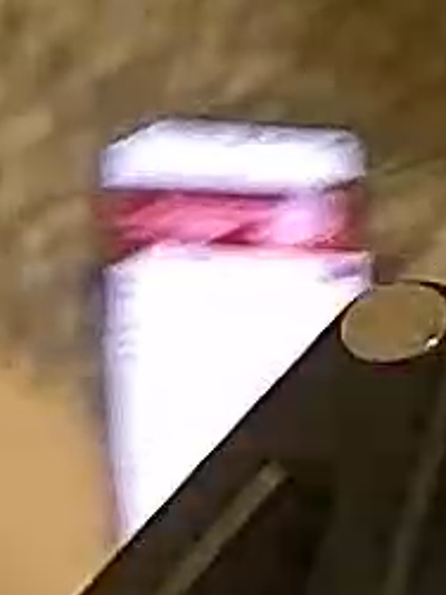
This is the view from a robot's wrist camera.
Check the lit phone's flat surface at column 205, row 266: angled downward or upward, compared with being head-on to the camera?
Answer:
Upward.
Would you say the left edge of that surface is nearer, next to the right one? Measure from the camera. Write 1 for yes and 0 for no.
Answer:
0
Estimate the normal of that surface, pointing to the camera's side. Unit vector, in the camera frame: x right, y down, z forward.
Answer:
(-0.25, -0.48, -0.84)
